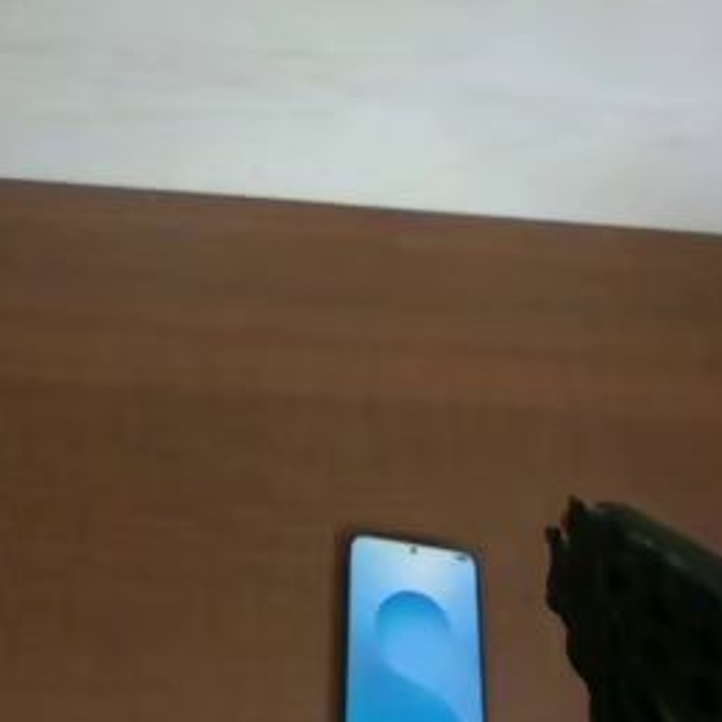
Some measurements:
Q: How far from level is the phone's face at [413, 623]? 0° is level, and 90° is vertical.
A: 1 deg
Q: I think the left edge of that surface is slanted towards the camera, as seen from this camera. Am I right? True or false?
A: true
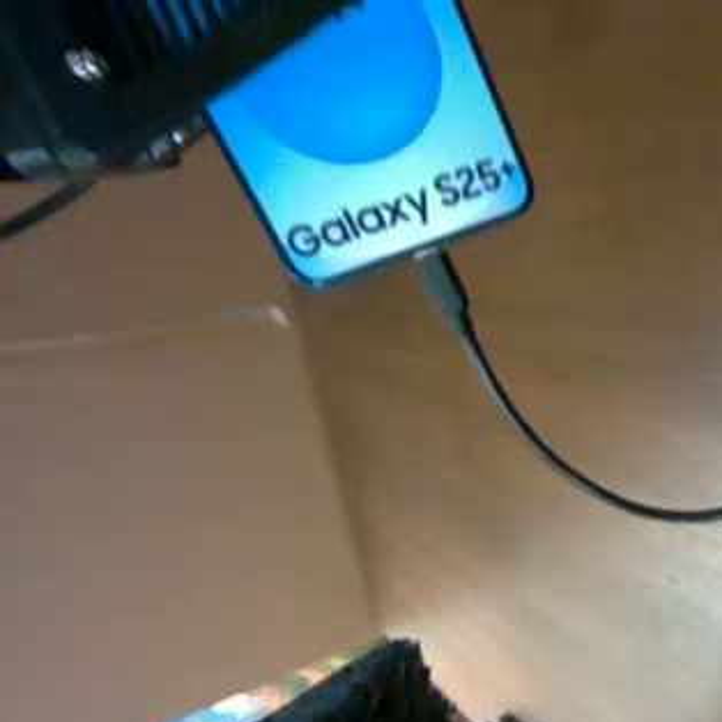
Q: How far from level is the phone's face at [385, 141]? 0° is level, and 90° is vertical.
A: 55 deg
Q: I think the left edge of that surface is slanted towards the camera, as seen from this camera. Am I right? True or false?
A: false
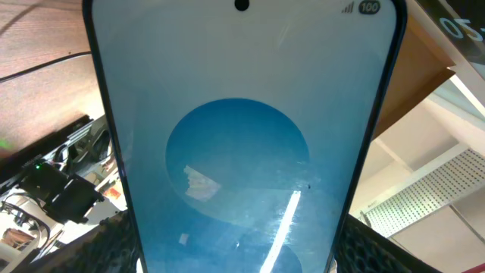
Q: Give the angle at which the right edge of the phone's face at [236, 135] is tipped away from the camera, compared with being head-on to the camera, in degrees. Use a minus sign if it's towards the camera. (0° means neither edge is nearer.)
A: -1
